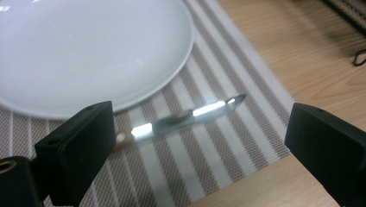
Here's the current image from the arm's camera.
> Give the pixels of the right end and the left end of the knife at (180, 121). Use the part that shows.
(247, 99) and (112, 143)
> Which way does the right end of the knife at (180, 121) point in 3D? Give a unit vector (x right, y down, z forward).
(0.92, -0.28, 0.28)
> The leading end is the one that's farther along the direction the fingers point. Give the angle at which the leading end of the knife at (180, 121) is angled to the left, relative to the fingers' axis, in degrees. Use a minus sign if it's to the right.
-69
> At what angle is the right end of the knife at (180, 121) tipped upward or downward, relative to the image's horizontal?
18° up.
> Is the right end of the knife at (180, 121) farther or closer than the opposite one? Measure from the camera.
Farther.
